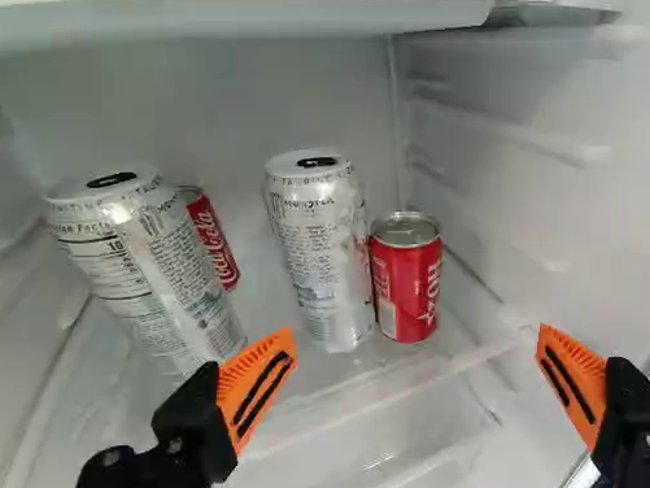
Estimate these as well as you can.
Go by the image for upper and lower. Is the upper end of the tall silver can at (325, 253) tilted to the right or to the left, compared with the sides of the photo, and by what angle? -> 14° left
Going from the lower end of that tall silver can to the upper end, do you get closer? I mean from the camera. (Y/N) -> Y
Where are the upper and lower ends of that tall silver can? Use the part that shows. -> (300, 150) and (349, 350)
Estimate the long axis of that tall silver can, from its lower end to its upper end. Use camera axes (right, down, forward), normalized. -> [-0.20, -0.88, -0.44]
